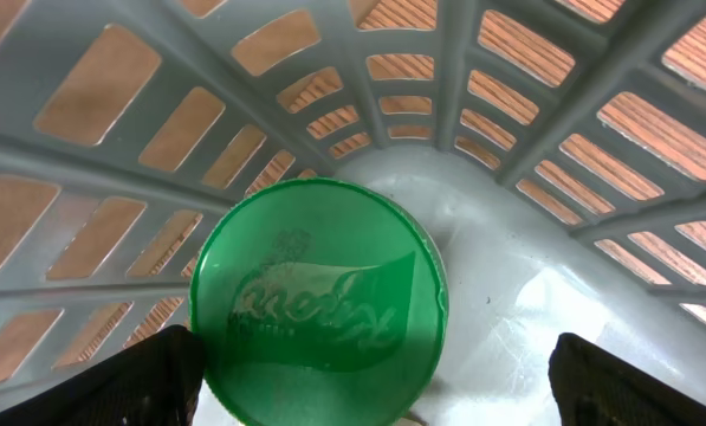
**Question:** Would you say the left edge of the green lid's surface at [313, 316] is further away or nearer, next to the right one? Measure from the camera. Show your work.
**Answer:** Normal (right, down, forward): (-0.19, -0.06, -0.98)
Result: Further away

